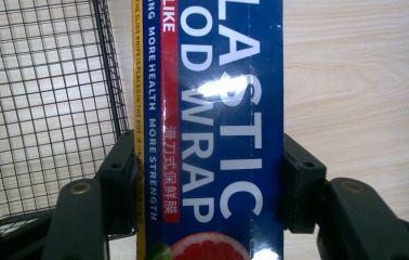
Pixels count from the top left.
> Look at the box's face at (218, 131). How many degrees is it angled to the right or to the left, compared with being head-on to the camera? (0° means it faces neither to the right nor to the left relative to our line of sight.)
Right by 16 degrees.
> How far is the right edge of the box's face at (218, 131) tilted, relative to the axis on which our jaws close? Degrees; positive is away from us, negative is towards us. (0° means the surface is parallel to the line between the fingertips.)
7
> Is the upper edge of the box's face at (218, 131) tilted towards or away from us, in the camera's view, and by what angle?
Away by 2 degrees.
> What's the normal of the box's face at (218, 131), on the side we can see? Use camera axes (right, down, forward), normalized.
[0.22, -0.04, -0.98]
